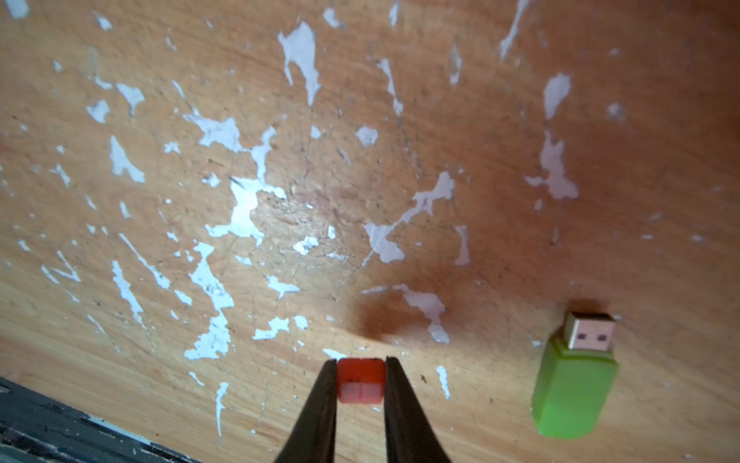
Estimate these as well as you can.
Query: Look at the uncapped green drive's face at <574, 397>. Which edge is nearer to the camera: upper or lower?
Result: Upper.
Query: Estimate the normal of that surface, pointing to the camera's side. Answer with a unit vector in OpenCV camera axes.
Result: x=-0.16, y=0.41, z=-0.90
